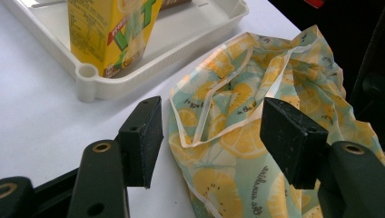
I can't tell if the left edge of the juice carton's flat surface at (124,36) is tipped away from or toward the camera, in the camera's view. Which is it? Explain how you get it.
Normal (right, down, forward): [0.76, 0.65, 0.00]
Result: toward the camera

